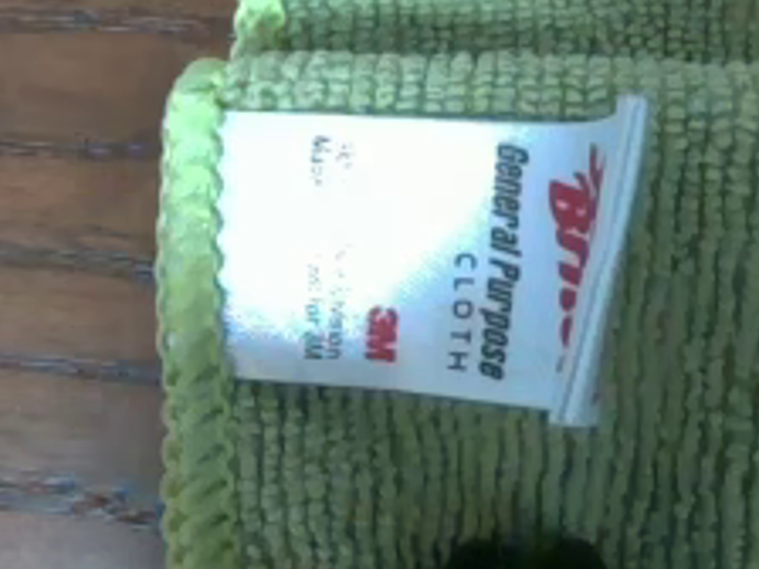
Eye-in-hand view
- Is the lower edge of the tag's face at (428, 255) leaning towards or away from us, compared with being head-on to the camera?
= away
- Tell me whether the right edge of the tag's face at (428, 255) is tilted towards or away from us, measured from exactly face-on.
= towards
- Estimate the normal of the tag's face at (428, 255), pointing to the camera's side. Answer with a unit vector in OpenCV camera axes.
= x=-0.20, y=0.23, z=-0.95
